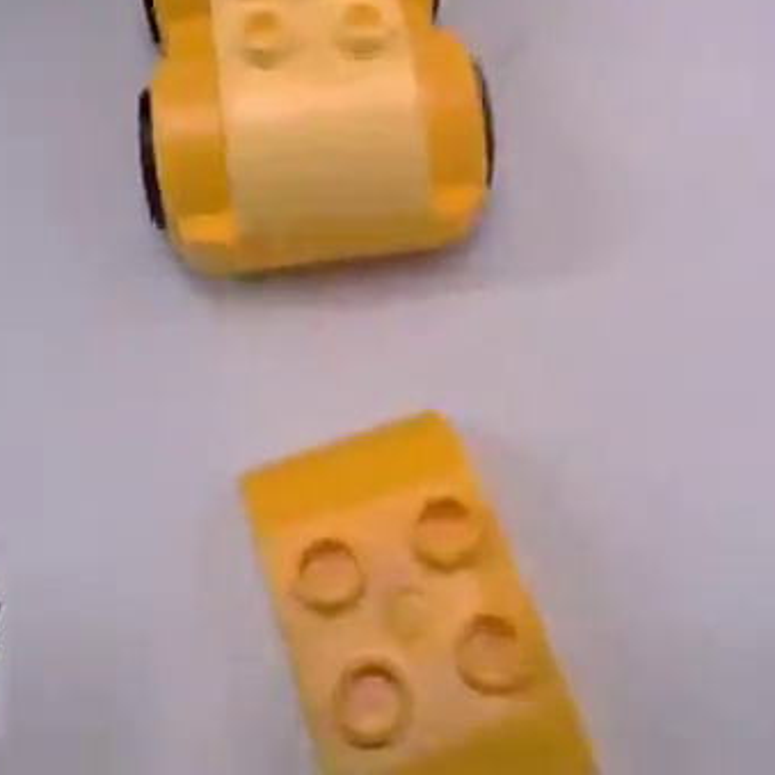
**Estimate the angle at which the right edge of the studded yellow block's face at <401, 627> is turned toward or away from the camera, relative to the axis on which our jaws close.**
Away from the camera by 1°

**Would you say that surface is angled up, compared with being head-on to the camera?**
Yes

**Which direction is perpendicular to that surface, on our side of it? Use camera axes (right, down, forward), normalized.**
(-0.02, -0.40, -0.91)

